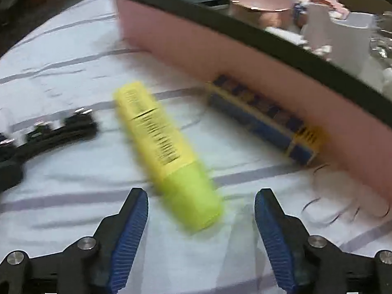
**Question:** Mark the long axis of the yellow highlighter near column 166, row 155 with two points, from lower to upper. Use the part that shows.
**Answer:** column 208, row 226 and column 127, row 83

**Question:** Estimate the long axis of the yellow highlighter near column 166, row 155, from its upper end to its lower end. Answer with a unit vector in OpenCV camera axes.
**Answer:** [0.49, 0.74, -0.46]

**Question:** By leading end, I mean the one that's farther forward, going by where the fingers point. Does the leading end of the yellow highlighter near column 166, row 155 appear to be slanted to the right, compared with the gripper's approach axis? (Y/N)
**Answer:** N

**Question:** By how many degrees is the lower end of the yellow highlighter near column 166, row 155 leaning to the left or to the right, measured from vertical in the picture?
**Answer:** right by 30°

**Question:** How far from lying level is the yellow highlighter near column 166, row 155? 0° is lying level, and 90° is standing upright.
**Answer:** 1°

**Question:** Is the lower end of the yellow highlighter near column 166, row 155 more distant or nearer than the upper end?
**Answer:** nearer

